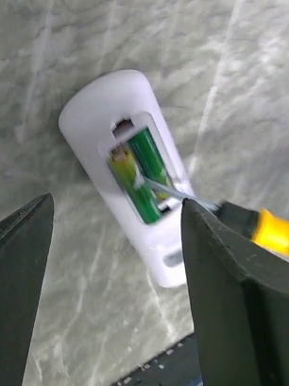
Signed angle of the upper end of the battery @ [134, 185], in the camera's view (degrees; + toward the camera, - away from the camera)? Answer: 32
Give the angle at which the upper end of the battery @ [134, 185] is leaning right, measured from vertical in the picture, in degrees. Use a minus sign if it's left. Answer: -30
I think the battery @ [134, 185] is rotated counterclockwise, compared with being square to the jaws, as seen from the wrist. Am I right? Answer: yep
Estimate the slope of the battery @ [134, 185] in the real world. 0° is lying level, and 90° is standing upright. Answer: 8°
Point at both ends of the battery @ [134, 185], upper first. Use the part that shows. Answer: [113, 149] and [155, 221]
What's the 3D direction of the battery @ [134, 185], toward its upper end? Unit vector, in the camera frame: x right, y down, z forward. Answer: (-0.42, -0.73, -0.54)
